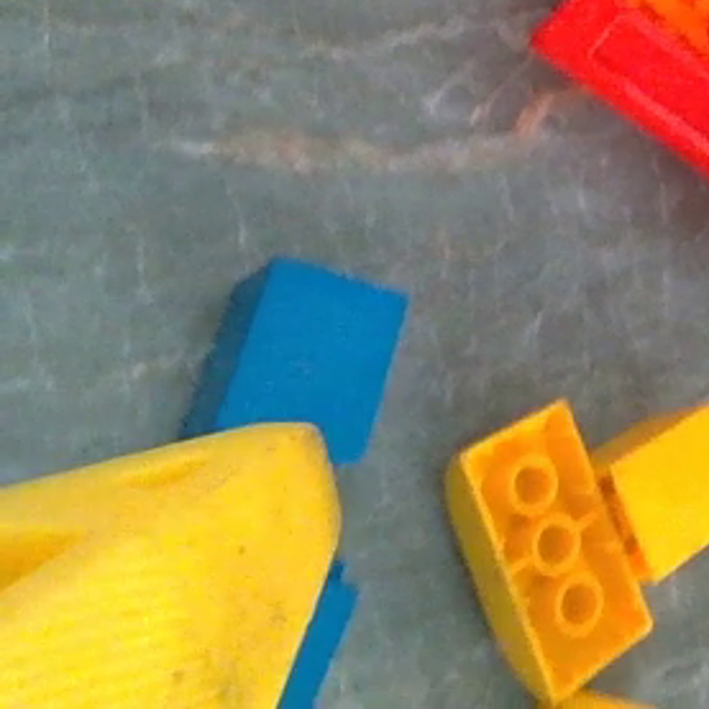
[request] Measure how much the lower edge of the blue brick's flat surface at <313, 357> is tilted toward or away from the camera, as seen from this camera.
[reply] 7° toward.
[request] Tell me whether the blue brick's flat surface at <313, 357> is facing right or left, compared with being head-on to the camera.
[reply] Right.
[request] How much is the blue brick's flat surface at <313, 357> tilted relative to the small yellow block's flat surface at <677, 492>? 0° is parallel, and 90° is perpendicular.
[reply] 1°.
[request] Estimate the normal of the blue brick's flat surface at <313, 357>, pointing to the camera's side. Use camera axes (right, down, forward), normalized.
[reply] [0.31, -0.13, -0.94]
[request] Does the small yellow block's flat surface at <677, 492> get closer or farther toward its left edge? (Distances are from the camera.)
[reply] Closer.
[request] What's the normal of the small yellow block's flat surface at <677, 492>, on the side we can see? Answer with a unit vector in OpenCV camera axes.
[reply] [0.31, -0.14, -0.94]
